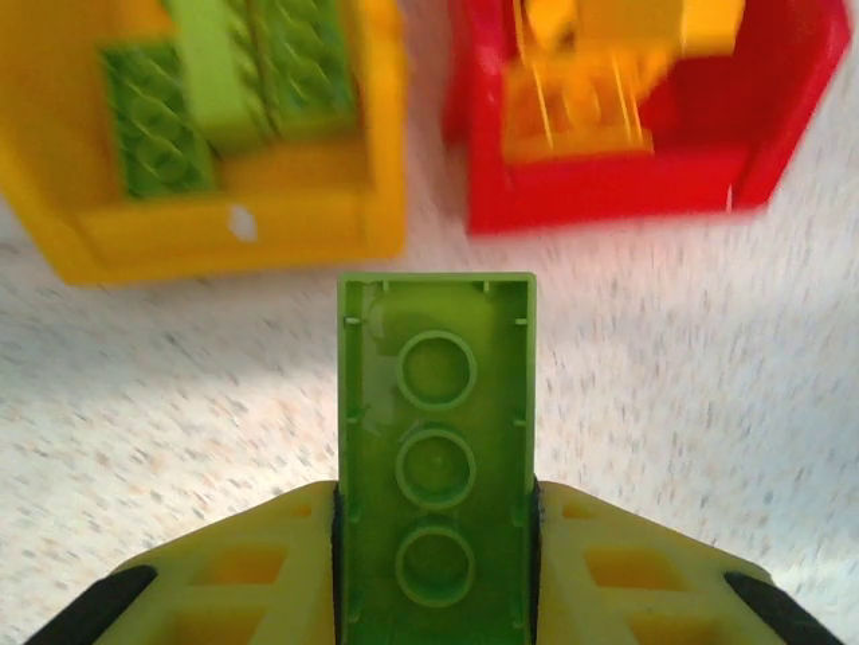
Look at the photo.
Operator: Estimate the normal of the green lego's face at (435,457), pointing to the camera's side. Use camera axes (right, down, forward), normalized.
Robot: (-0.04, -0.06, -1.00)
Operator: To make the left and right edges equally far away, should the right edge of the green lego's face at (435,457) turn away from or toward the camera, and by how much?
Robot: Turn it away from the camera by 2 deg
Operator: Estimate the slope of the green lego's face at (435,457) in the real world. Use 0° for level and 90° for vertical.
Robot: 8 deg
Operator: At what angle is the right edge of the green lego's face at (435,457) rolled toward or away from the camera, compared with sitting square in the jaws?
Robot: Toward by 1 deg
